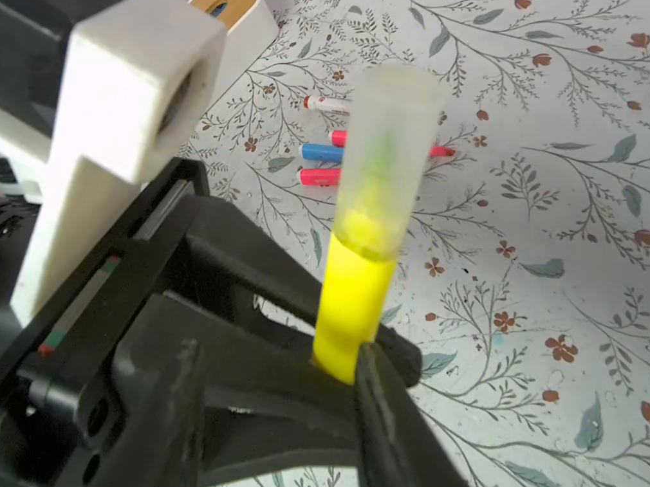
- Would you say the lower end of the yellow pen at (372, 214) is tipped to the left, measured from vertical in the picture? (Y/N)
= Y
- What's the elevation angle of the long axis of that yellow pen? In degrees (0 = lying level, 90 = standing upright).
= 53 deg.
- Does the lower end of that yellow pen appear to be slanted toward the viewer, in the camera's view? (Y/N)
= N
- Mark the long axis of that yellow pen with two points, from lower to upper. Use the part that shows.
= (332, 377) and (408, 65)
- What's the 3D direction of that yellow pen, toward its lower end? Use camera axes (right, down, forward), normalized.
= [-0.15, 0.71, 0.69]
